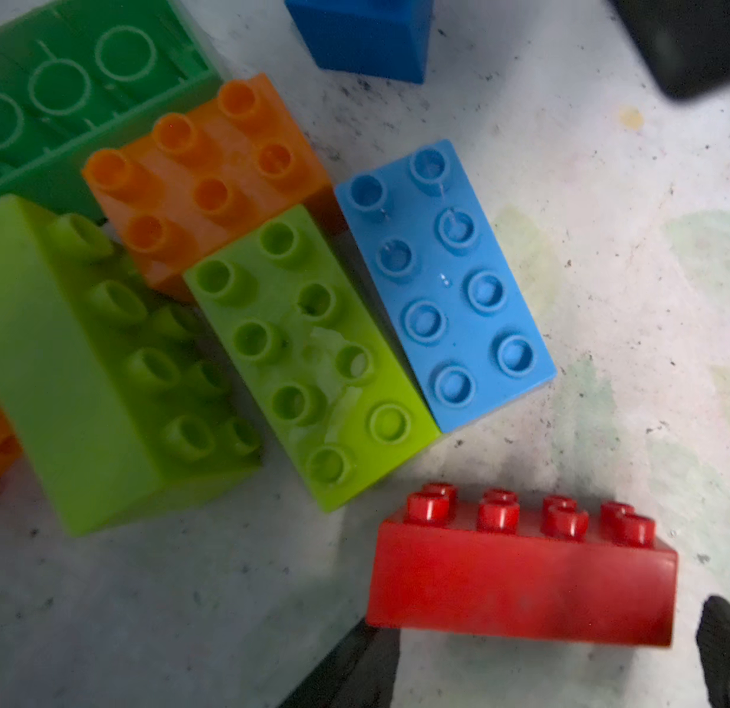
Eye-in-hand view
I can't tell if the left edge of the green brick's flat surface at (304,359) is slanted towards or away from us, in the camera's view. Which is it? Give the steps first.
Normal (right, down, forward): [-0.36, -0.12, -0.93]
Result: Away from us

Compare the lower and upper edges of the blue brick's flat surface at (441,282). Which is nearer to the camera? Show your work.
Normal (right, down, forward): [-0.33, -0.14, -0.93]
Result: The lower edge

